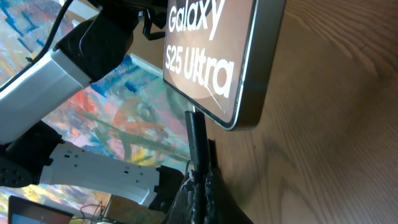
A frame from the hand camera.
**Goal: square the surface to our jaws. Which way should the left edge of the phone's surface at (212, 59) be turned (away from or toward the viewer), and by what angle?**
turn it 65 degrees toward the viewer

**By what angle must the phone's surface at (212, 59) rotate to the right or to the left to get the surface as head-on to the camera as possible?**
turn it 62 degrees to the right

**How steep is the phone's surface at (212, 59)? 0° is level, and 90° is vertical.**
25 degrees

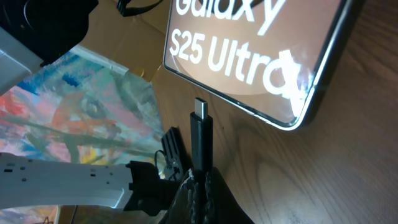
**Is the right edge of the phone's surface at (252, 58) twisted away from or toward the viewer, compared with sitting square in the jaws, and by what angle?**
50 degrees toward the viewer

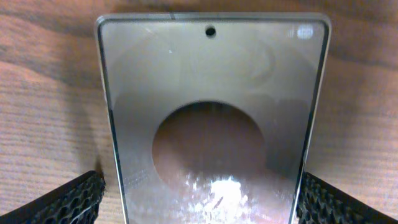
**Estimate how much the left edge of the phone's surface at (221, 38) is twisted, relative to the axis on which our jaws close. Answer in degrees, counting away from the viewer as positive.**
-1

